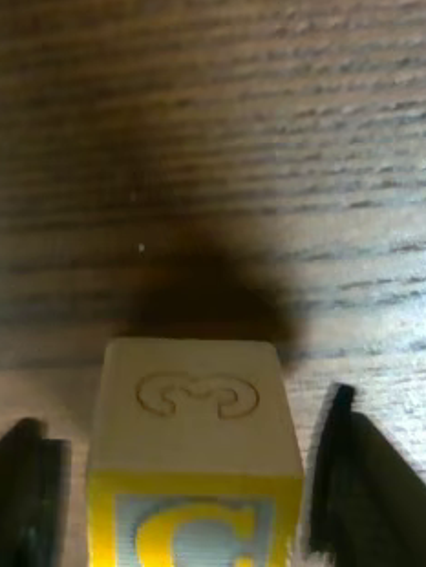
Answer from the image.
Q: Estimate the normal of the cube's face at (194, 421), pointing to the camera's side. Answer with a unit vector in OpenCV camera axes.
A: x=0.09, y=-0.83, z=-0.56
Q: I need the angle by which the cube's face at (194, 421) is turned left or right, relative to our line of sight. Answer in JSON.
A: {"direction": "right", "degrees": 6}
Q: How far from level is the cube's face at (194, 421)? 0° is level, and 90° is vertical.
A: 86°
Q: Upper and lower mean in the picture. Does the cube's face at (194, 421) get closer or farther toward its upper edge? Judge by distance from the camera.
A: farther
